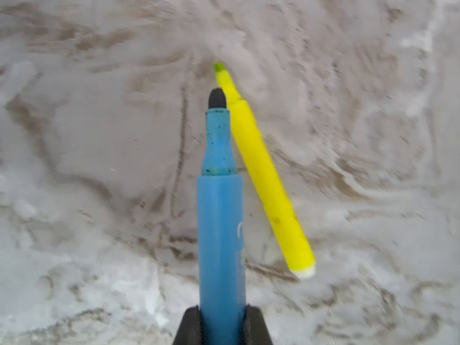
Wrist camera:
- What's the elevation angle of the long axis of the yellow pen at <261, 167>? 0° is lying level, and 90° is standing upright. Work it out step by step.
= Ends: upper <218, 61>; lower <306, 279>
Axis, lower to upper (right, down, forward): [-0.39, -0.92, 0.04]
Up: [0.19, -0.09, -0.98]
Result: 1 deg
